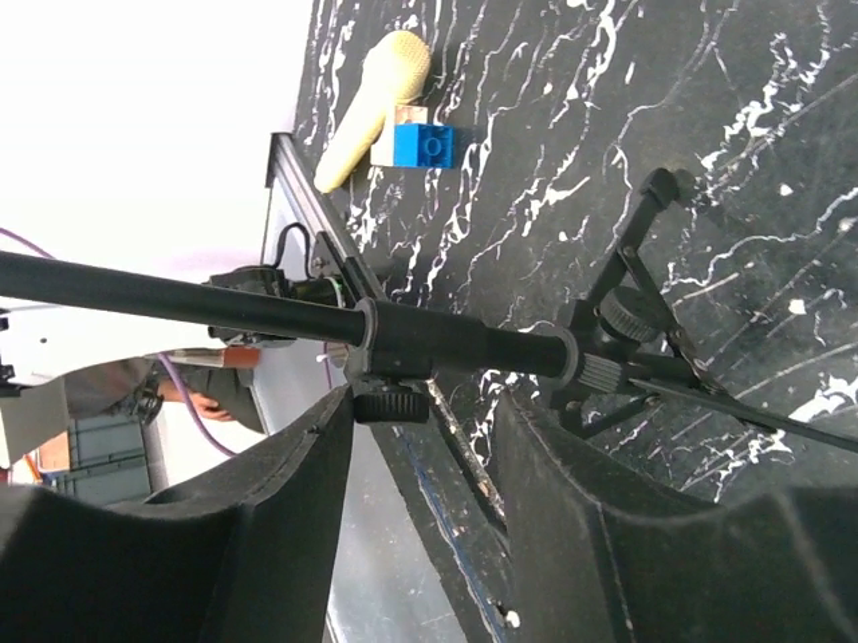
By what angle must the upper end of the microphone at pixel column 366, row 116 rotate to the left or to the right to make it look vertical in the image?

turn it 31 degrees left

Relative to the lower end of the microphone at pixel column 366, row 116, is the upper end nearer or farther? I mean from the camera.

nearer

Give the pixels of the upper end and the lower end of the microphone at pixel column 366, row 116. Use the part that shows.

column 415, row 34 and column 320, row 191

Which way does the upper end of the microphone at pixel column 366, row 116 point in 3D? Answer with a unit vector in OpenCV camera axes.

[0.43, -0.20, -0.88]

